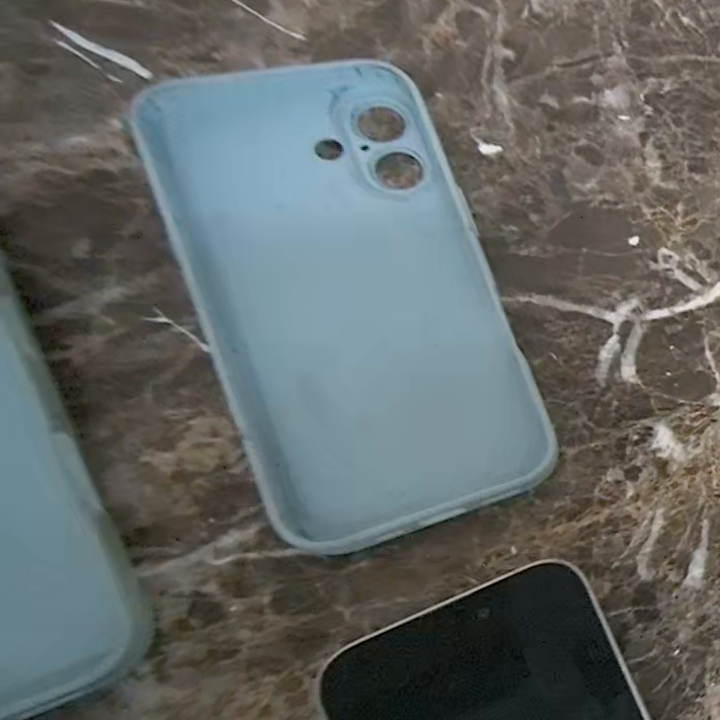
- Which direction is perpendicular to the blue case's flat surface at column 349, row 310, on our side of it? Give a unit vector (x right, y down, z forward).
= (-0.30, -0.36, -0.88)
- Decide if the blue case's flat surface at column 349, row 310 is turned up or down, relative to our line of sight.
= up
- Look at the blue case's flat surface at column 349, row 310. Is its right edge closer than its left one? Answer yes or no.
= yes
